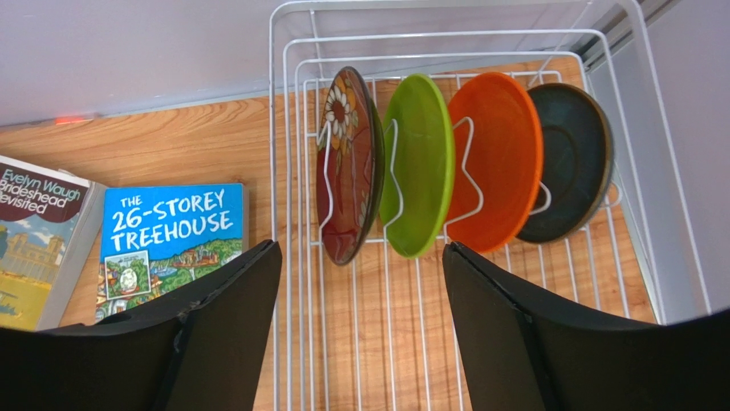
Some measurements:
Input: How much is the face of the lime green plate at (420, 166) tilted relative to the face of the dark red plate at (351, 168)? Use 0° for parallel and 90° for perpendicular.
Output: 7 deg
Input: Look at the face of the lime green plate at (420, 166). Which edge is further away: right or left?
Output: left
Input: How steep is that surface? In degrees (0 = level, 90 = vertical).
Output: 78 deg
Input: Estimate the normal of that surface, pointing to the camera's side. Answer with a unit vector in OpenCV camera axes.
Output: x=-0.96, y=-0.02, z=-0.29
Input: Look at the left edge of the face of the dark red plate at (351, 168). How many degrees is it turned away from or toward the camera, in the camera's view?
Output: away by 69 deg
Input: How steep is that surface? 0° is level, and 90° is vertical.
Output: 71 deg
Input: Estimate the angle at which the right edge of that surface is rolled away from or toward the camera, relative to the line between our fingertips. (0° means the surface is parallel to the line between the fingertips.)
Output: toward by 66 deg
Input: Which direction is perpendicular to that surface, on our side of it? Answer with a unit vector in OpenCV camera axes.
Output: x=-0.92, y=-0.02, z=-0.40
